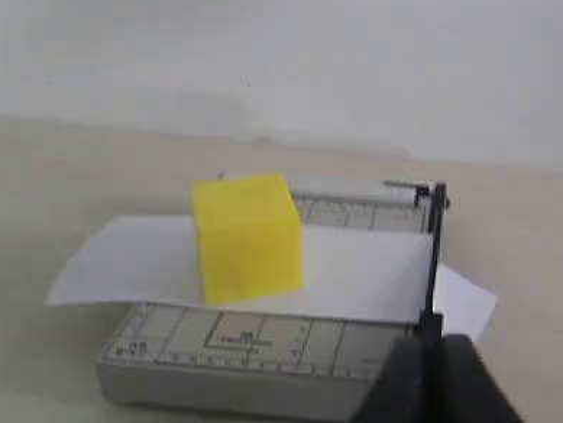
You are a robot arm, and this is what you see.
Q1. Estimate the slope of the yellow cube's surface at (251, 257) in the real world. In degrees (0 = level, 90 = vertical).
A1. 89°

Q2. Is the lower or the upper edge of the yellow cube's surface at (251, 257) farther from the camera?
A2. lower

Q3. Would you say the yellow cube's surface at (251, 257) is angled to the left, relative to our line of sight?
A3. no

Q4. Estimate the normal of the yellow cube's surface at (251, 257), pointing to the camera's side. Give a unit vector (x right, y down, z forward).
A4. x=0.21, y=0.51, z=-0.83

